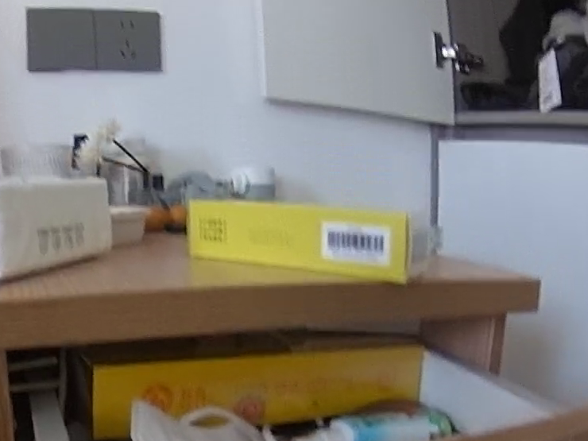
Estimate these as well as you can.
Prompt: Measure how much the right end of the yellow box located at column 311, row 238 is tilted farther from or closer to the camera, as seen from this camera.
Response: 27° closer

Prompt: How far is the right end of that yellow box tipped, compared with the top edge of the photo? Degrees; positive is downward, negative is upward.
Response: 7

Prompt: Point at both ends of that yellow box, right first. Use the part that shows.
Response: column 434, row 255 and column 187, row 226

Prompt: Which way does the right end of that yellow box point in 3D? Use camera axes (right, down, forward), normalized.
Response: x=0.88, y=0.07, z=-0.46

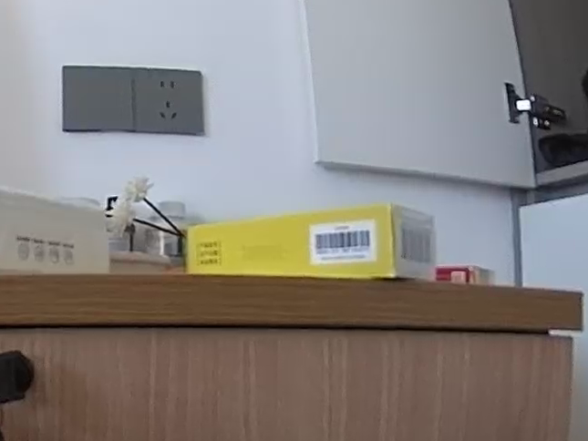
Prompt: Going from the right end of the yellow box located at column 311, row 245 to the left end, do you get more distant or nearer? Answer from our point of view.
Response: more distant

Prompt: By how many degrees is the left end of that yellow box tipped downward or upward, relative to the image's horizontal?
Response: 2° down

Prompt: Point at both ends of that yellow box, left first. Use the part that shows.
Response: column 186, row 251 and column 435, row 242

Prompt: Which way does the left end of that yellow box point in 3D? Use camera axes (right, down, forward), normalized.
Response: x=-0.80, y=0.07, z=0.59

